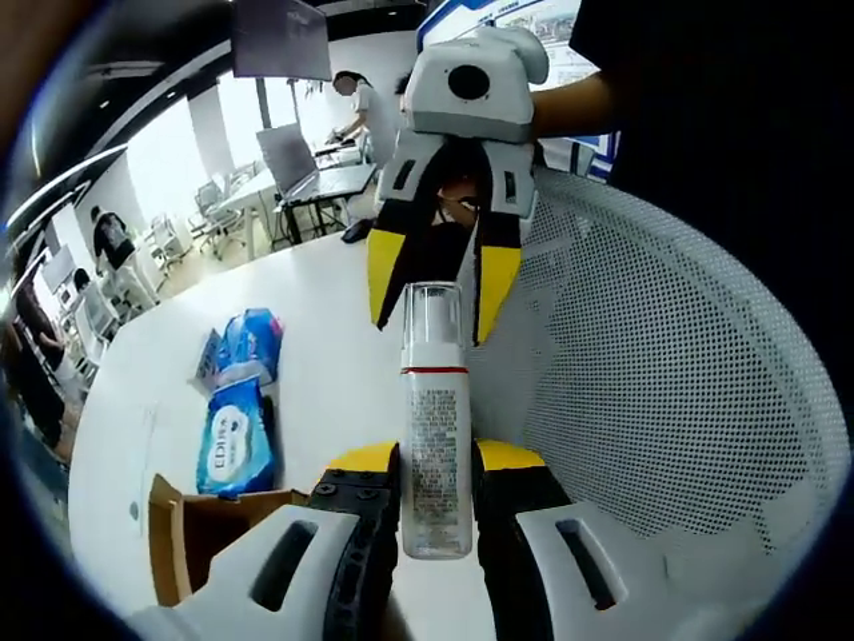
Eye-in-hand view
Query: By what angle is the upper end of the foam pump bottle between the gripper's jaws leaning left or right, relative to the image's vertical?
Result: 0°
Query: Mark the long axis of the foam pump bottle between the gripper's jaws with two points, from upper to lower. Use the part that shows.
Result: [434, 282] and [436, 559]
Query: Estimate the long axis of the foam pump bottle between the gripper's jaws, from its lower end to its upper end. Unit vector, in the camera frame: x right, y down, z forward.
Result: [0.01, -0.93, 0.37]
